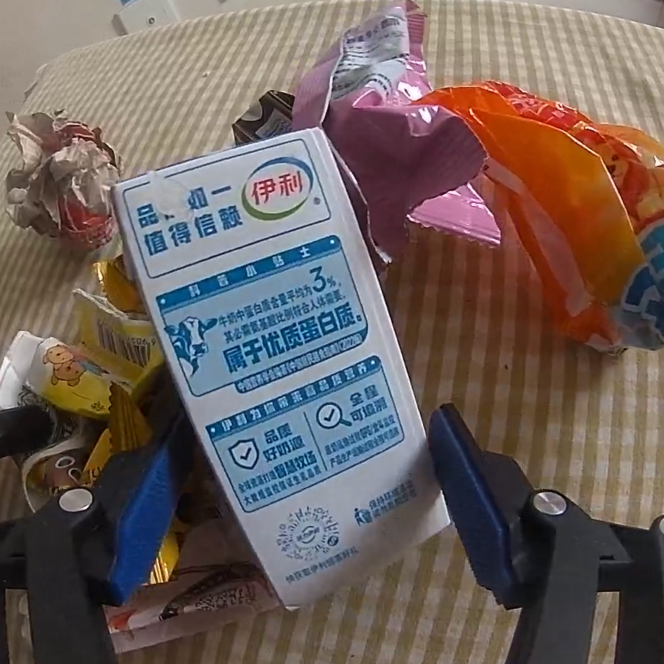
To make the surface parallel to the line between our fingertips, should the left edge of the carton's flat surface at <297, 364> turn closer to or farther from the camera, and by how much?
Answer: turn it 18° farther from the camera
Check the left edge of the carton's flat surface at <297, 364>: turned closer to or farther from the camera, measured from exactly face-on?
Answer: closer to the camera
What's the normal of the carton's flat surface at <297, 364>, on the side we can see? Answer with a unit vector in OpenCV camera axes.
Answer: (0.35, 0.03, -0.94)
